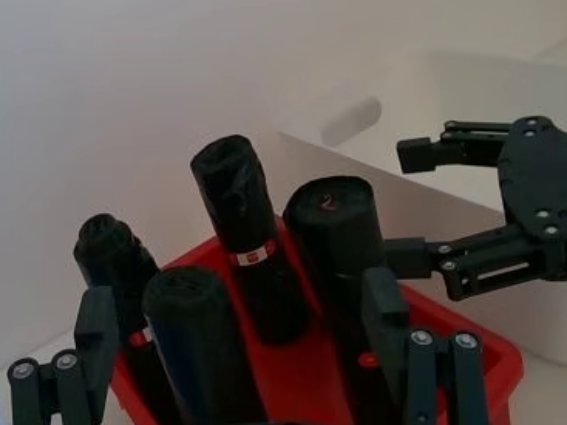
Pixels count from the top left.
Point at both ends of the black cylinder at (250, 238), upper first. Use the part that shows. (214, 141) and (289, 341)
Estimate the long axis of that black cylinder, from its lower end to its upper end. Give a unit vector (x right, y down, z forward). (-0.26, -0.79, -0.56)
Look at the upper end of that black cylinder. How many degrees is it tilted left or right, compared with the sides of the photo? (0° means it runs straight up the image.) 21 degrees left
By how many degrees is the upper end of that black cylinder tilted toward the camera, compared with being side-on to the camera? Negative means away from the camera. 36
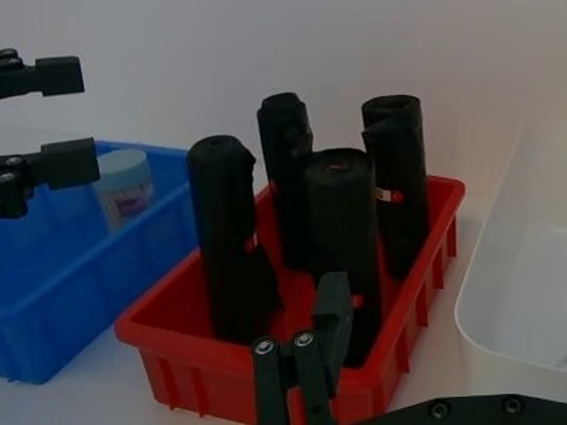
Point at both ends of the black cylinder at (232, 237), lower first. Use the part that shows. (252, 342) and (214, 136)
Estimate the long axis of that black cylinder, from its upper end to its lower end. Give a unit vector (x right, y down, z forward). (0.13, 0.83, 0.54)
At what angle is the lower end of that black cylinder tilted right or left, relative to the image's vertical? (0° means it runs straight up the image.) 10 degrees right
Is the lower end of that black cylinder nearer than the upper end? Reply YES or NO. NO
